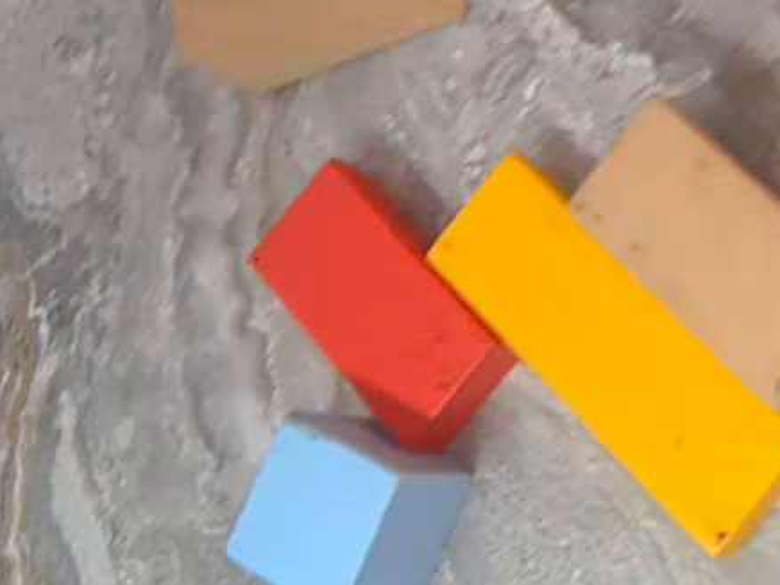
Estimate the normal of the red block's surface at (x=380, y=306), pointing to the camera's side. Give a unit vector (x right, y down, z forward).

(-0.55, -0.13, -0.82)

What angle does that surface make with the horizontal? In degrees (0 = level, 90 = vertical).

2 deg

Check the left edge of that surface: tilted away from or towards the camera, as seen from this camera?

away

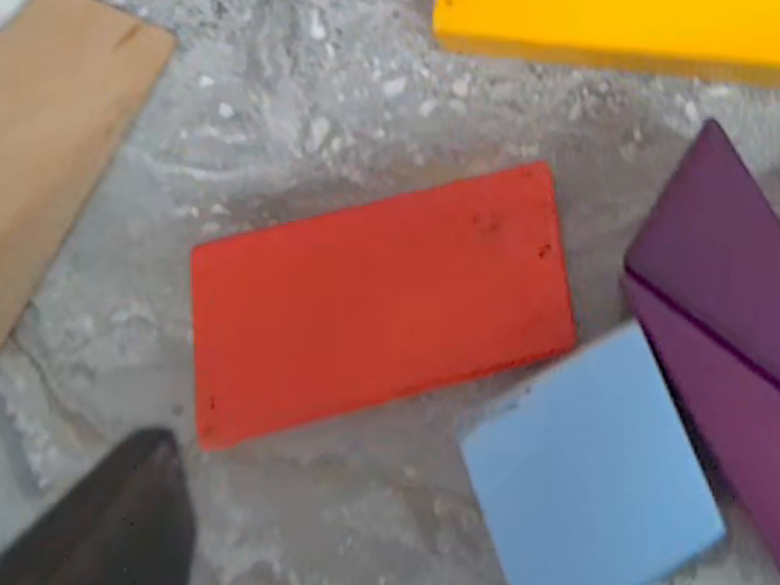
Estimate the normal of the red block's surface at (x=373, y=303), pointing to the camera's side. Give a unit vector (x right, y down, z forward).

(-0.20, -0.07, -0.98)

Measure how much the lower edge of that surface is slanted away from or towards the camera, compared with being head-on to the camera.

4 deg towards

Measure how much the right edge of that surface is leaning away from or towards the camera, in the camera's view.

13 deg towards

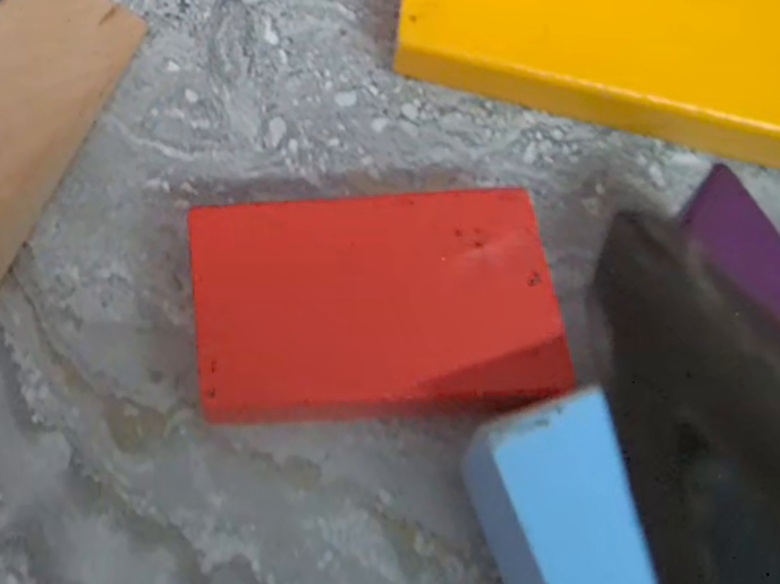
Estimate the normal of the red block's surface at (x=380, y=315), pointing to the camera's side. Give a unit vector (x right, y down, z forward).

(0.09, -0.22, -0.97)

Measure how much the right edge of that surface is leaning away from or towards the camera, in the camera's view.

5 deg away

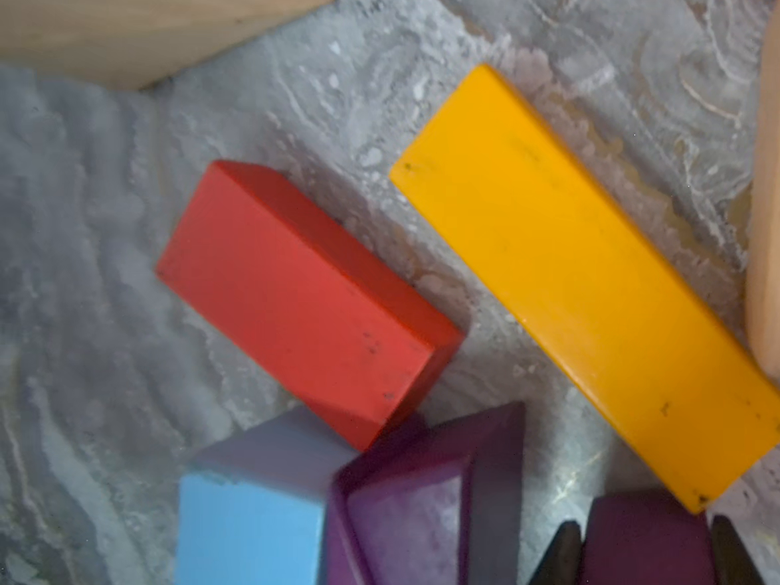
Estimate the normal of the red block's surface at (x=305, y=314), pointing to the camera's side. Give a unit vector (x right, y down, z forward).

(-0.58, 0.15, -0.80)

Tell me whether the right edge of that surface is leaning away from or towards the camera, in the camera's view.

towards

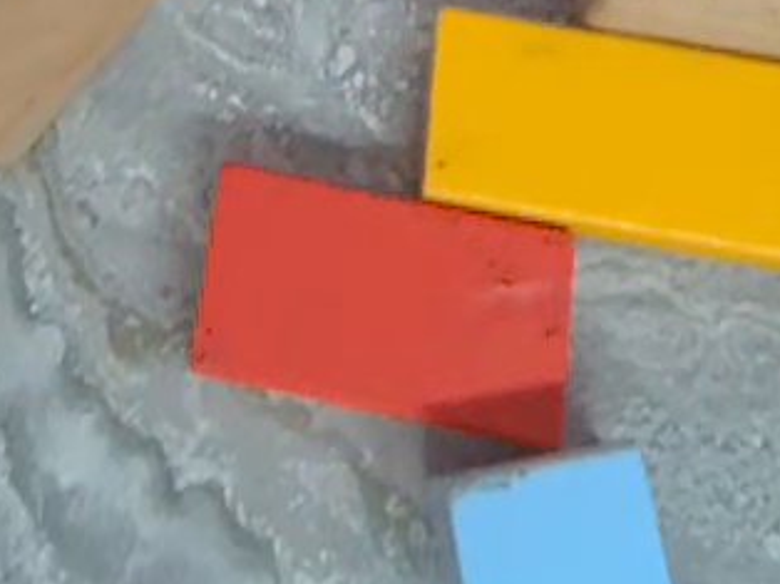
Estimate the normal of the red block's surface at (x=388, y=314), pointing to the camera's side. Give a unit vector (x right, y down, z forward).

(0.08, -0.04, -1.00)

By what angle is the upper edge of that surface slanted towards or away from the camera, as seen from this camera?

2 deg away

